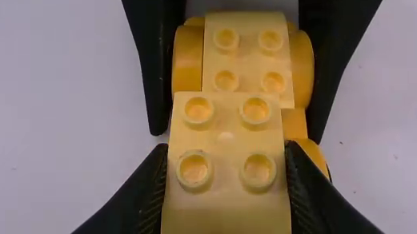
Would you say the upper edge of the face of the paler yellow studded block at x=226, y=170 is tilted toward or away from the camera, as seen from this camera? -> away
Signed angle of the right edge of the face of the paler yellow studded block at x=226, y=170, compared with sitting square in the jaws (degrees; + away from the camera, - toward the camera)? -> 4
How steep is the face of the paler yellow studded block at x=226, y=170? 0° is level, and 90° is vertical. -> 5°
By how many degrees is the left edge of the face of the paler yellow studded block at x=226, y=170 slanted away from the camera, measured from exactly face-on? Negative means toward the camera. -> -4
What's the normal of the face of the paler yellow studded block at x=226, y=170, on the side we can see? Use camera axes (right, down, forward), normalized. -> x=0.01, y=-0.37, z=-0.93
